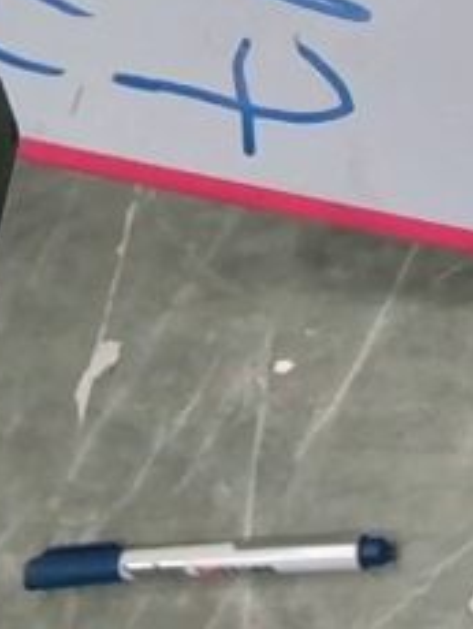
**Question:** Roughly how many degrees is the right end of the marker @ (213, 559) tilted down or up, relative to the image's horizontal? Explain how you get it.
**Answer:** Ends: right (395, 551); left (24, 567)
Result: 2° up

